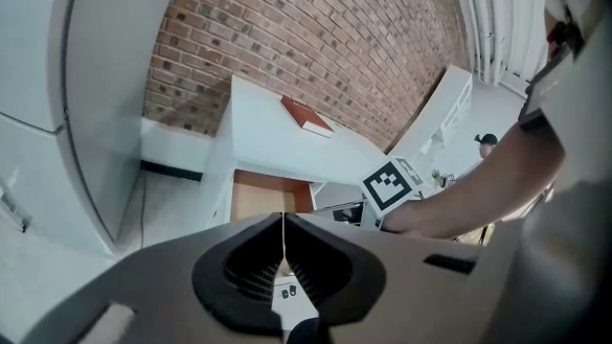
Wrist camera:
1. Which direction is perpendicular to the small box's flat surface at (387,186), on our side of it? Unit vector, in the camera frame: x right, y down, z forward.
(-0.52, -0.21, -0.83)
